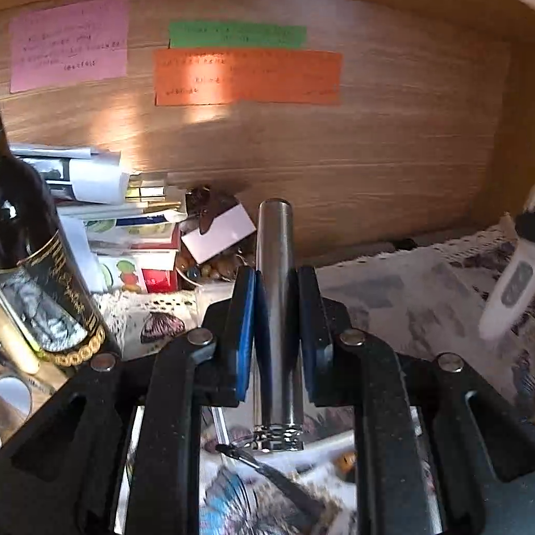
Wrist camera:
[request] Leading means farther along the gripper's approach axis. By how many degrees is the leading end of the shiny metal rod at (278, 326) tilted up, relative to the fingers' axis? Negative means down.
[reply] 34
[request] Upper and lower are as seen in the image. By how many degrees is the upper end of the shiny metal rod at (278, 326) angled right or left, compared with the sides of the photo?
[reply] 2 deg left.
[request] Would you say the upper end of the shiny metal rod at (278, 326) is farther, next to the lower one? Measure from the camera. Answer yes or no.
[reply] Yes.
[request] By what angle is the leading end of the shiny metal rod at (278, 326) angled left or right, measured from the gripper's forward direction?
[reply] 1 deg left.
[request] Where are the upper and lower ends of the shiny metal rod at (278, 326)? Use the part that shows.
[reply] (275, 199) and (282, 450)
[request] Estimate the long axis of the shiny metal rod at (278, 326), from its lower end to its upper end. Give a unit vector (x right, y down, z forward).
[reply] [-0.01, -0.88, 0.47]
